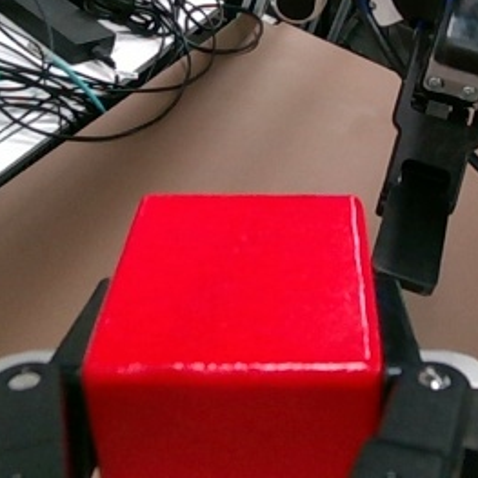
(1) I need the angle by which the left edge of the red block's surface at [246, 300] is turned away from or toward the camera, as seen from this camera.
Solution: 2° away
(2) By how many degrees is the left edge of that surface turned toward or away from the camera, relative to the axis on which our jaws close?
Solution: 2° toward
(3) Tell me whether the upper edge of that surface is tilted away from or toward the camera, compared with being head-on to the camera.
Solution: away
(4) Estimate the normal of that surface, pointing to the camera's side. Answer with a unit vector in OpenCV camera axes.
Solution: [-0.02, -0.76, -0.65]
